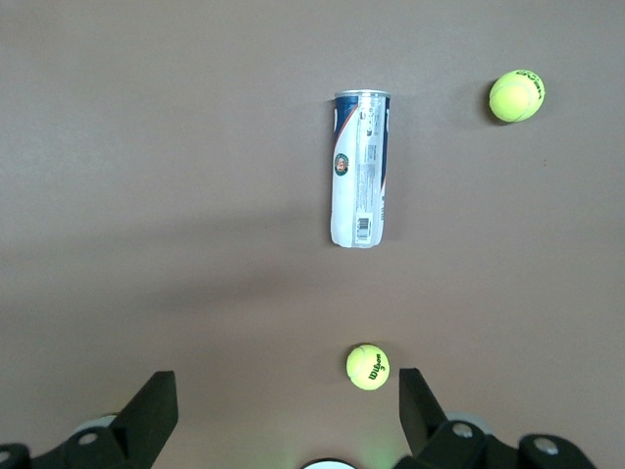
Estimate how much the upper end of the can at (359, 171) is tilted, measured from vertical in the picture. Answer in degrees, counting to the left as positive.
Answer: -1
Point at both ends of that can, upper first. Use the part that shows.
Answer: (361, 89) and (357, 247)
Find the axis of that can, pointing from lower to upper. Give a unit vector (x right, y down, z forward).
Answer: (0.00, -0.98, -0.21)
